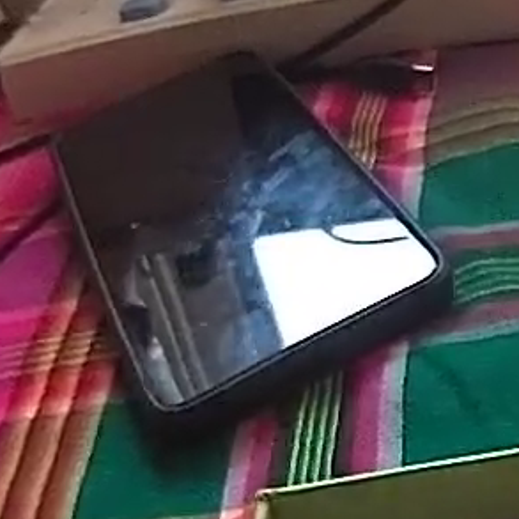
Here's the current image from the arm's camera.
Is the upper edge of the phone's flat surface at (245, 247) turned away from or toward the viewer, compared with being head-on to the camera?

Away

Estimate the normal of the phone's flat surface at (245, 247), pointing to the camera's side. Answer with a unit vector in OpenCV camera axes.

[-0.28, -0.78, -0.56]

